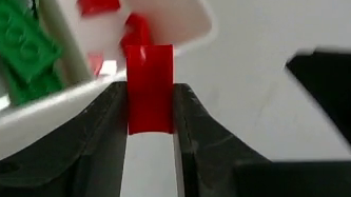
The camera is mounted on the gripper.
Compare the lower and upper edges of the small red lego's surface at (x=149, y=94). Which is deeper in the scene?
the lower edge
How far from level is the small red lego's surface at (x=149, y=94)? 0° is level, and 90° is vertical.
35 deg
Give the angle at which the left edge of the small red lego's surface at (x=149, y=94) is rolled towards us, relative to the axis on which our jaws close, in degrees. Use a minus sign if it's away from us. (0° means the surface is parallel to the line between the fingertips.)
1
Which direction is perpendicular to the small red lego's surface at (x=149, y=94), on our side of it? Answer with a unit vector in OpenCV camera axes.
[0.03, 0.23, -0.97]
